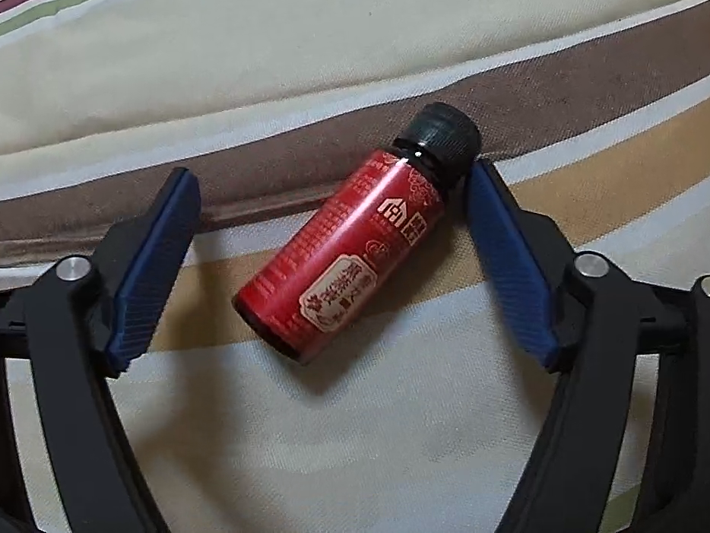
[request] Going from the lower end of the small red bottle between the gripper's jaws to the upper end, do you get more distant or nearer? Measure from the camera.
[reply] more distant
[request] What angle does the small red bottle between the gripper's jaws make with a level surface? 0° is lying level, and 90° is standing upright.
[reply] 1°
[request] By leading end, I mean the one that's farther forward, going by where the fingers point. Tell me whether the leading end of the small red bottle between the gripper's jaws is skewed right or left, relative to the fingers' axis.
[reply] right
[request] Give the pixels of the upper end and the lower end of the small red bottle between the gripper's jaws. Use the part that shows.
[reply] (x=466, y=114) and (x=260, y=338)
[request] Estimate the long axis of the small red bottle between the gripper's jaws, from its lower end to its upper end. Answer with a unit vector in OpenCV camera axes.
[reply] [0.66, -0.74, 0.13]
